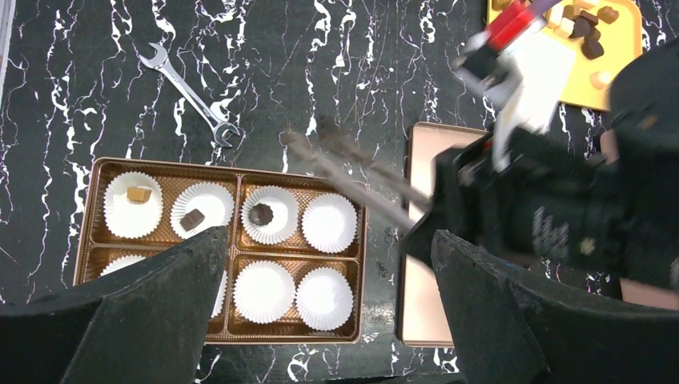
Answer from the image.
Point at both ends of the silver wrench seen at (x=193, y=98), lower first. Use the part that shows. (x=234, y=143) and (x=145, y=46)
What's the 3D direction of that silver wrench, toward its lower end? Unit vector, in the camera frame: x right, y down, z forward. x=0.67, y=0.74, z=0.07
